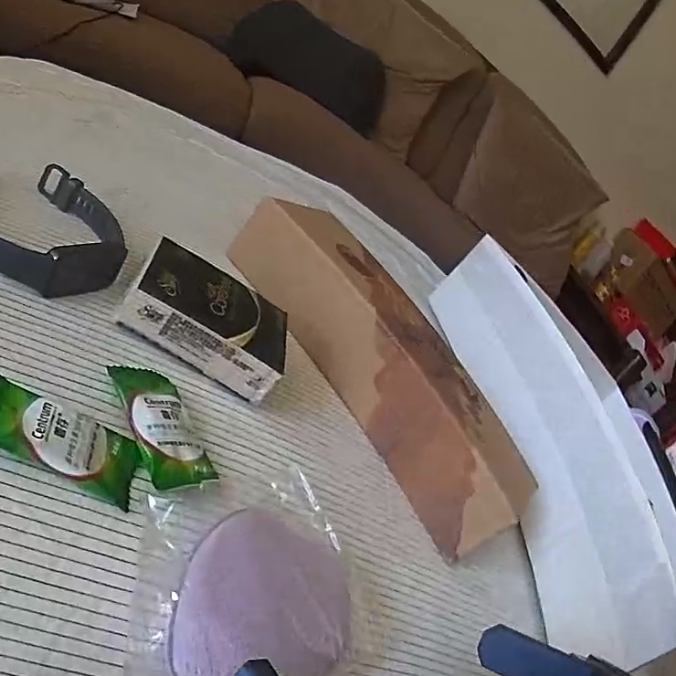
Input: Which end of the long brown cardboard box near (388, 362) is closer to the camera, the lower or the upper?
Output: the lower end
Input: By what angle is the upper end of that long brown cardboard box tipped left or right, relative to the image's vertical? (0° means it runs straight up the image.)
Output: 36 degrees left
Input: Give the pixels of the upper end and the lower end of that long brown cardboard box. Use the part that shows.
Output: (257, 206) and (495, 536)
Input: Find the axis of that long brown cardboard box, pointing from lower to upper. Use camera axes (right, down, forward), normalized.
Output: [-0.58, -0.76, 0.28]
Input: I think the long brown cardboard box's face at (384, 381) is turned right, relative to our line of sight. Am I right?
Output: no
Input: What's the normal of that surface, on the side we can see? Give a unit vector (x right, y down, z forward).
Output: [-0.45, 0.01, -0.89]
